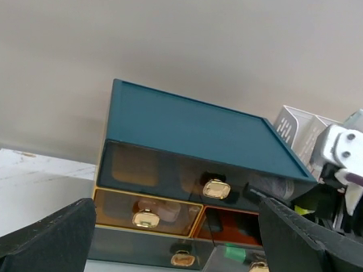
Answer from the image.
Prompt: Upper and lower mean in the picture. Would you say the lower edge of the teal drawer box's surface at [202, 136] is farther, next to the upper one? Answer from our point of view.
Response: No.

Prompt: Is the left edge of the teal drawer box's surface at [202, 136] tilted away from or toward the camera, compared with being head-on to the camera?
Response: Toward the camera.

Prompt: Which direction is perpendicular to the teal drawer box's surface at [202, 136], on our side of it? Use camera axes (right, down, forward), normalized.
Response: (0.30, -0.85, -0.42)

